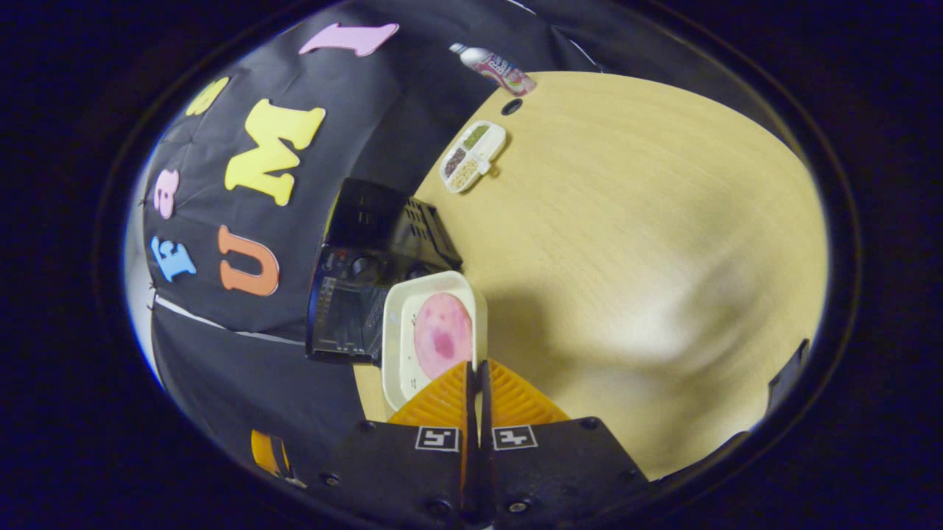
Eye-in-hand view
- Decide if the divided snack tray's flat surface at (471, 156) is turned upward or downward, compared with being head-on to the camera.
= up
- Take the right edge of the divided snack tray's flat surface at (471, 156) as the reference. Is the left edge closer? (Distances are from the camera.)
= no
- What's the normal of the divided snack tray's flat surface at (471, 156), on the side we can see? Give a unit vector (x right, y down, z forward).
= [-0.76, -0.19, -0.62]
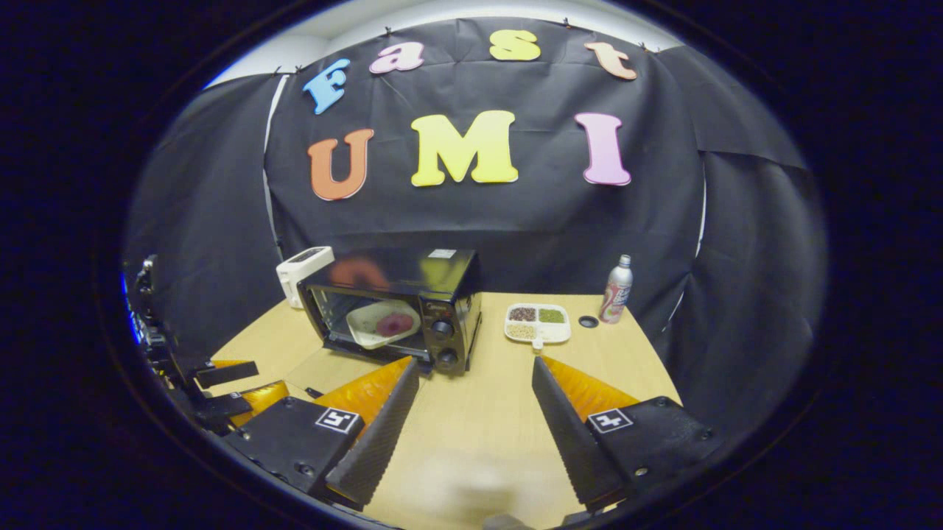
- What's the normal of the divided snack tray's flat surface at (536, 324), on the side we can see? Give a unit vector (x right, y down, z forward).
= [-0.08, -0.92, -0.38]
